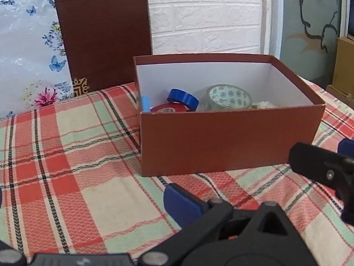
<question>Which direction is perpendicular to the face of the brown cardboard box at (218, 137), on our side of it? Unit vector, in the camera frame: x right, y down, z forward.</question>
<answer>x=0.16, y=0.64, z=-0.75</answer>
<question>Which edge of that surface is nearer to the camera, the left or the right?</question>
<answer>left</answer>
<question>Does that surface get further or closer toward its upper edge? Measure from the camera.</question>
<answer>closer</answer>
